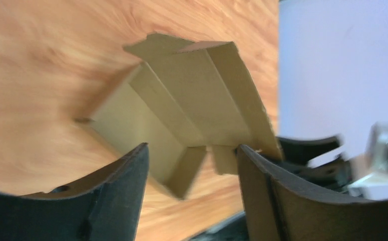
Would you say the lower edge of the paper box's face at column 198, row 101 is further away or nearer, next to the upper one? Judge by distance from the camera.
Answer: Further away.
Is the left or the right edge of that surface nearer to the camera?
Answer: Right.
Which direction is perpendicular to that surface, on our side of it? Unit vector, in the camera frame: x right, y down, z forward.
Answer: (-0.46, 0.73, -0.51)
